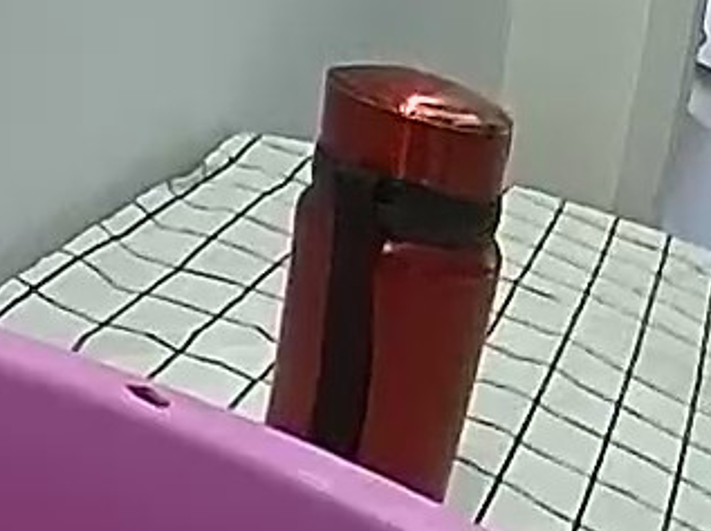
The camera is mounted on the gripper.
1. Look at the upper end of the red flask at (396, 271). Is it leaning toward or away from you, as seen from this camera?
Toward me.
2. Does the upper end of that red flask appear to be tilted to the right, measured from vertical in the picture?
Yes.
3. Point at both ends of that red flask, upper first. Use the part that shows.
(425, 69) and (356, 475)
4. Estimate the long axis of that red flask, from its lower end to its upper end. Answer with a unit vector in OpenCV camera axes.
(0.20, -0.93, -0.30)
